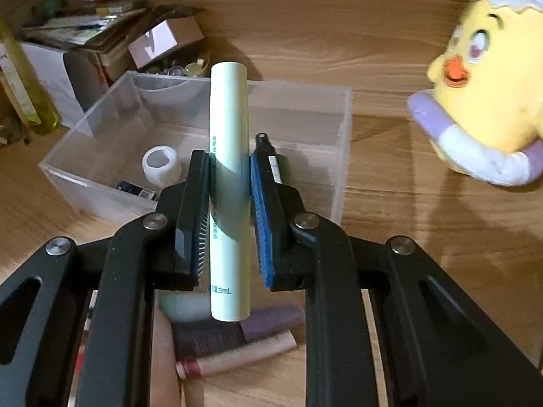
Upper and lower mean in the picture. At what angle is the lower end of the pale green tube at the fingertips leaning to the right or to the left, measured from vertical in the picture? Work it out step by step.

Ends: lower x=233, y=321; upper x=228, y=62
Result: 1 degree right.

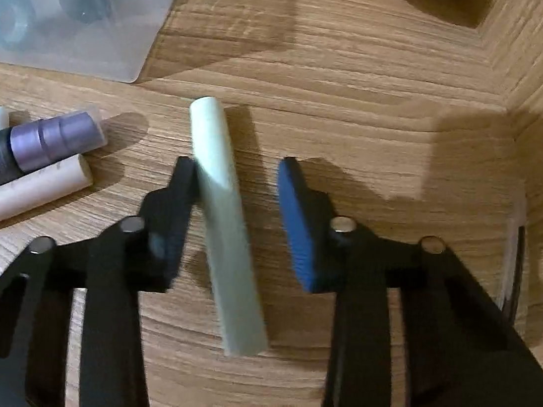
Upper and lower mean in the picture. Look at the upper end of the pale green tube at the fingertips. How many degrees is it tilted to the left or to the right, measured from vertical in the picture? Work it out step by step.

Ends: upper x=205, y=97; lower x=249, y=355
Result: 10 degrees left.

